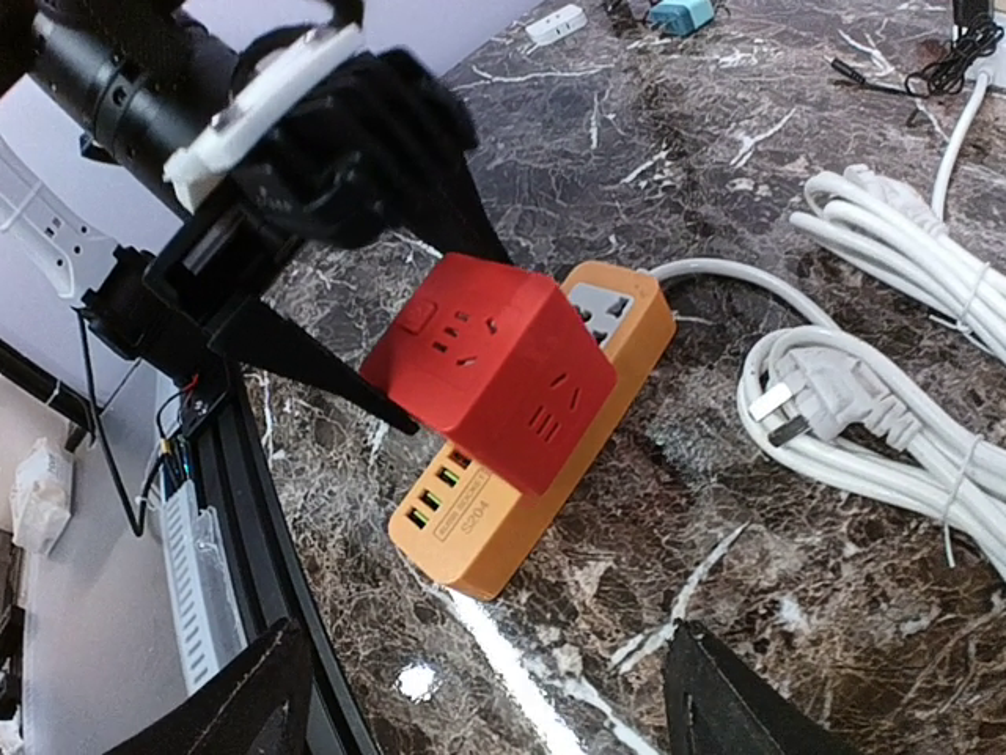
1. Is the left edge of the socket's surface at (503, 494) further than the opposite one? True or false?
true
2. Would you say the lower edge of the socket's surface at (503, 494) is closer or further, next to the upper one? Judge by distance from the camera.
closer
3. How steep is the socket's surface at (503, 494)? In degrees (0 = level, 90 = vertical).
3°
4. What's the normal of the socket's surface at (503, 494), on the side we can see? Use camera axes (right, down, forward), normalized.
[-0.43, -0.51, -0.75]
